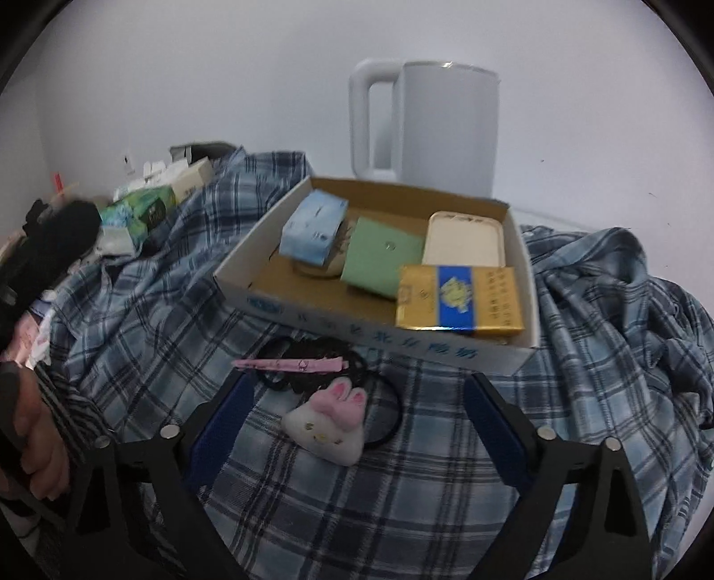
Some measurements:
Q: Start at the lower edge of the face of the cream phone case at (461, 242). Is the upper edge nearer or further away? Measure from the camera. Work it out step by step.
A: Normal (right, down, forward): [-0.11, -0.56, -0.82]
Result: Further away.
